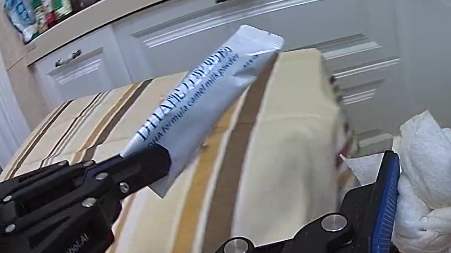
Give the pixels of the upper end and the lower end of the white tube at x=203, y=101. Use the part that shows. x=270, y=25 and x=144, y=182
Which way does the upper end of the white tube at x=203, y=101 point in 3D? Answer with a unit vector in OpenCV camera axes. x=0.59, y=-0.74, z=0.31
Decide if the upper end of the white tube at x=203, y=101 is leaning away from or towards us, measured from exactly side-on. Away
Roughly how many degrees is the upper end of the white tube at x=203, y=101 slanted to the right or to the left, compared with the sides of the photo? Right by 39 degrees
